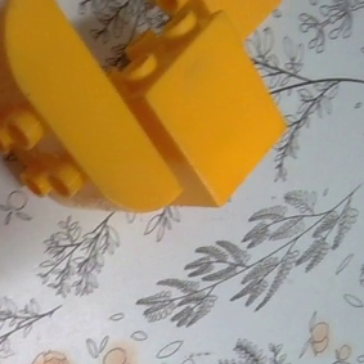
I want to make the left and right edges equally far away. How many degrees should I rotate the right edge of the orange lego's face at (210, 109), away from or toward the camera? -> turn it 42° toward the camera
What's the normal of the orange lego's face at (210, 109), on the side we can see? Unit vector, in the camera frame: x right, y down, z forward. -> x=0.64, y=-0.01, z=-0.77
